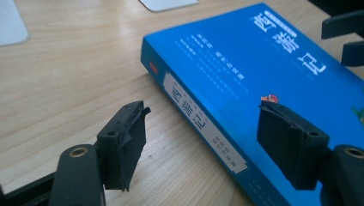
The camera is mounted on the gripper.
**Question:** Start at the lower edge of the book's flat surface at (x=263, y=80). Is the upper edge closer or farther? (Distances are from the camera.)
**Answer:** Farther.

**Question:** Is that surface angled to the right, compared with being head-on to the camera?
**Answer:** Yes.

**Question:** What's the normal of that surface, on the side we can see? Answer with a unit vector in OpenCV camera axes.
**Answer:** (0.25, -0.53, -0.81)

